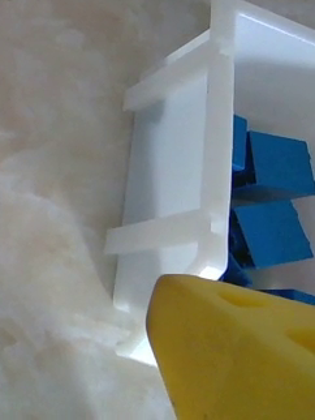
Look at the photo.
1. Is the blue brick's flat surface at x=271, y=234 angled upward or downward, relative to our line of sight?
up
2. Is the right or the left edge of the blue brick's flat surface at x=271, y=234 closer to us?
left
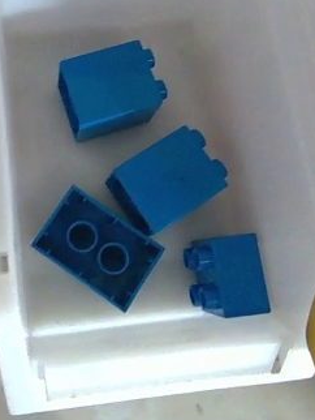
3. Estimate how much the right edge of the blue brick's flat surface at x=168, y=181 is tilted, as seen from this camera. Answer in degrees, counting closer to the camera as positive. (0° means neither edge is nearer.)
-15
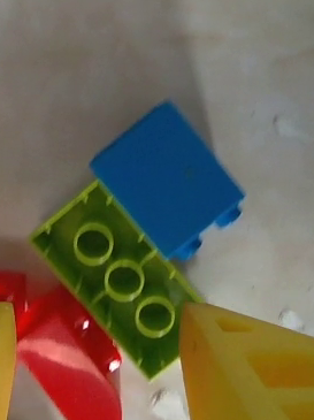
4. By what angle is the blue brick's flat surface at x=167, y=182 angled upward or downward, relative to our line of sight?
down by 6 degrees
